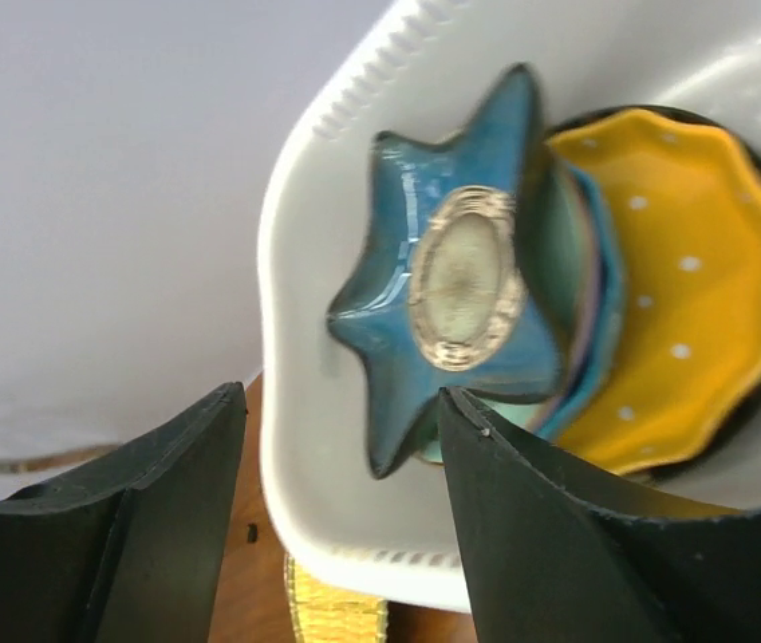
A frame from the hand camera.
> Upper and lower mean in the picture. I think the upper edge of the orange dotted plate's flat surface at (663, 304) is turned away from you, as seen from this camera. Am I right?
yes
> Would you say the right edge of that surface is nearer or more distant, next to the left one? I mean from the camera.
nearer
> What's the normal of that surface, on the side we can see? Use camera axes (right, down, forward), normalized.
(-0.82, -0.13, -0.56)
